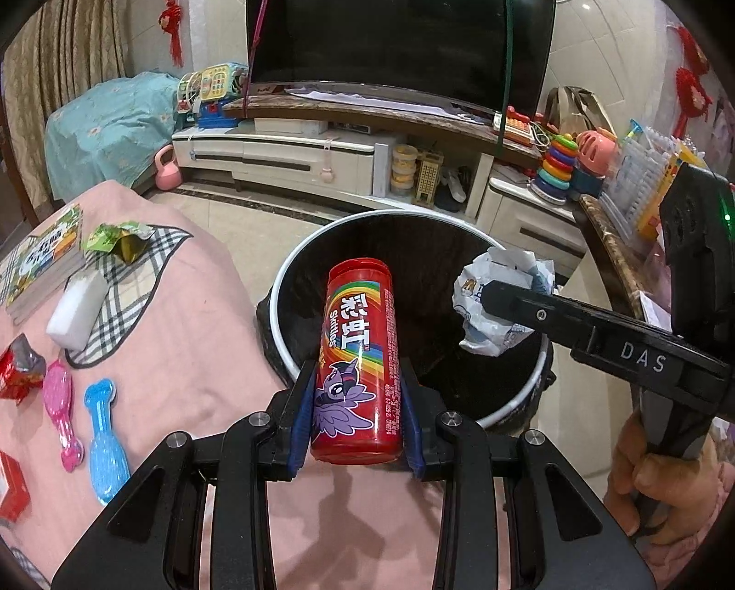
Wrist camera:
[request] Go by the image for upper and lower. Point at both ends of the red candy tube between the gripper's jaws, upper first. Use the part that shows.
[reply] (x=360, y=258) and (x=354, y=464)
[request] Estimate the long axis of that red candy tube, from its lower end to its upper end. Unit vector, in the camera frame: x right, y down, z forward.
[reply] [0.00, -0.78, 0.62]
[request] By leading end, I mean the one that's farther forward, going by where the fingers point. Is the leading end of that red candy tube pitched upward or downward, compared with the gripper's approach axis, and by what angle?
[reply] upward by 36 degrees
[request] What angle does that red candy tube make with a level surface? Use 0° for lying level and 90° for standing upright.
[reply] 1 degree
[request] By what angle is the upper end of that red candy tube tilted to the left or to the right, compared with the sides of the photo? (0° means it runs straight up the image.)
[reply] to the right by 2 degrees
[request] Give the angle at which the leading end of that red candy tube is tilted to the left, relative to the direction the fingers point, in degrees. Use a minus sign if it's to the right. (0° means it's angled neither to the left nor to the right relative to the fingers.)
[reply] -3
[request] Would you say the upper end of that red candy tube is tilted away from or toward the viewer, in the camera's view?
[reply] away from the viewer
